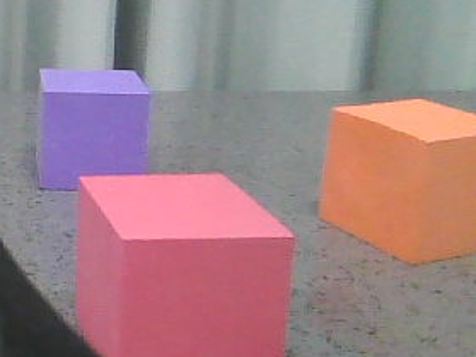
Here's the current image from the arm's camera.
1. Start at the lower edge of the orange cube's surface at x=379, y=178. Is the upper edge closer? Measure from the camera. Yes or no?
Yes
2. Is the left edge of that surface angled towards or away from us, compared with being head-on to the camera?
Away
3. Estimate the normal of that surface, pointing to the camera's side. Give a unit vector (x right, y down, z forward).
x=-0.79, y=0.14, z=-0.59
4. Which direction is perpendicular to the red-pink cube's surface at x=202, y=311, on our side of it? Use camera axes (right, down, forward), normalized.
x=0.36, y=0.35, z=-0.86
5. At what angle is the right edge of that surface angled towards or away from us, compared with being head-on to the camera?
21 degrees away
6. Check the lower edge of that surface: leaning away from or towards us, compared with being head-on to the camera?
Away
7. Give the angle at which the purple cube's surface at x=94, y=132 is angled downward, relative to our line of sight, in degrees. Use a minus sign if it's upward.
17
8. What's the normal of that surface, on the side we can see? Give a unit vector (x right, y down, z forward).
x=0.26, y=0.34, z=-0.90
